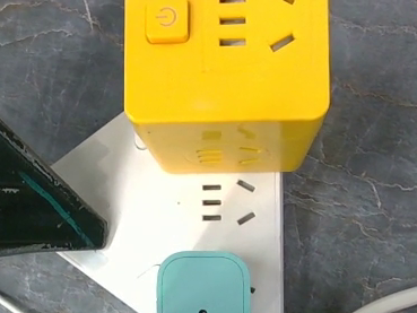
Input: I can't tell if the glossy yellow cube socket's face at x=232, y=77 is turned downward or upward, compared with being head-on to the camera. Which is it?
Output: Up.
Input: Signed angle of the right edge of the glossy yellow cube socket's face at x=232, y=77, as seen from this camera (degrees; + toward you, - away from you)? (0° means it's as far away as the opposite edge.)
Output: 1
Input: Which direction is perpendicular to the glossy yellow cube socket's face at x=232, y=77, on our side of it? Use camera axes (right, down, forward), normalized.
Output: x=-0.06, y=-0.26, z=-0.96
